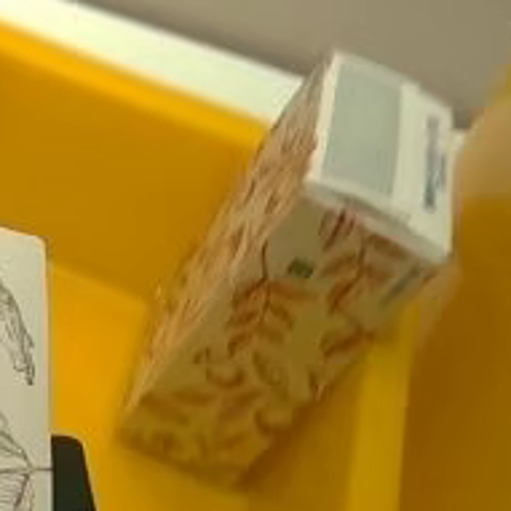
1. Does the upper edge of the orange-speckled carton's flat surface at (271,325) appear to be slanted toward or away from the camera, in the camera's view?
toward the camera
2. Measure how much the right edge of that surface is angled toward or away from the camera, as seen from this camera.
13° toward the camera
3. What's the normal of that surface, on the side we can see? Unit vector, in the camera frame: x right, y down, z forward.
x=-0.18, y=0.58, z=-0.79
